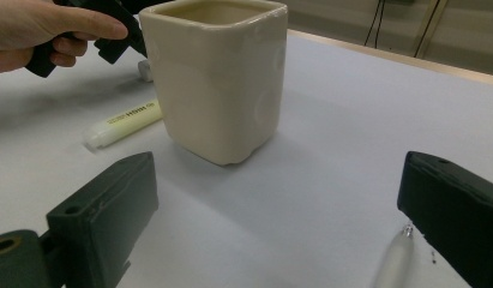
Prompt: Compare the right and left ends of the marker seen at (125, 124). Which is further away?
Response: right

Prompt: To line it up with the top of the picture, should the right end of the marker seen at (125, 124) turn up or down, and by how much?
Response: turn it 24 degrees down

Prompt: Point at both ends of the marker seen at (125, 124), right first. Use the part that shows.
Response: (161, 108) and (85, 141)

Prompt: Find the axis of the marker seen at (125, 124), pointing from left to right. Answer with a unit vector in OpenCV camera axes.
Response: (0.67, -0.46, 0.59)

